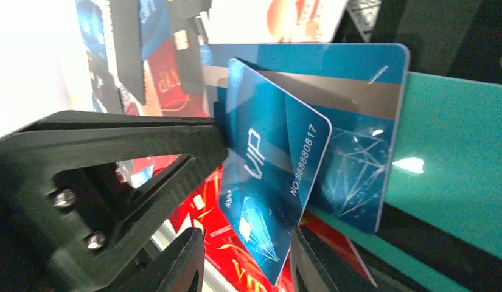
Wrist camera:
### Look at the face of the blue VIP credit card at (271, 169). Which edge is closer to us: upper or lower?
upper

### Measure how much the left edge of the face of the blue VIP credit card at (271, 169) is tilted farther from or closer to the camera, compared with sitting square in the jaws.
50° farther

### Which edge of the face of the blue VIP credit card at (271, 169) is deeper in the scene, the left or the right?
left

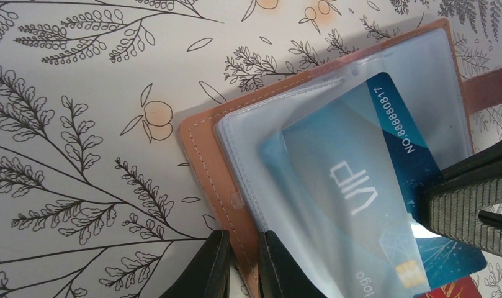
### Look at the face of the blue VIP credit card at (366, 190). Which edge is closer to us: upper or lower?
upper

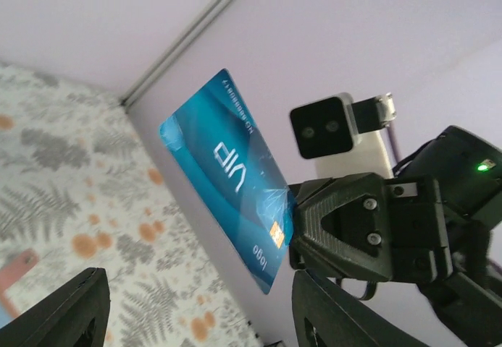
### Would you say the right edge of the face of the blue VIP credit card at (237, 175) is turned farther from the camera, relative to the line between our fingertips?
yes

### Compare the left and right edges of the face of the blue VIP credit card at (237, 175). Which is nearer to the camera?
left

